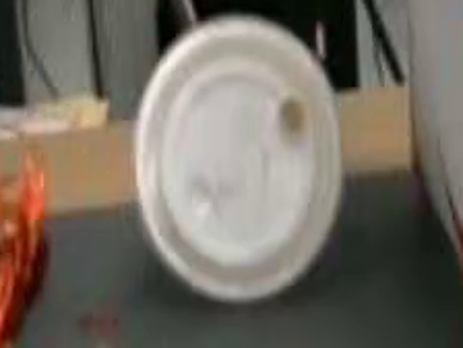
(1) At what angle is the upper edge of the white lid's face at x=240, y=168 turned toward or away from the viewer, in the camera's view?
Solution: 1° toward
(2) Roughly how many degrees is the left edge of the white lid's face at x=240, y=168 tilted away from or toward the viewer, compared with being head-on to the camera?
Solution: 2° toward
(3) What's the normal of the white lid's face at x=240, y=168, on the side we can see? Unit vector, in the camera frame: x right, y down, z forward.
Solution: (0.02, 0.01, -1.00)
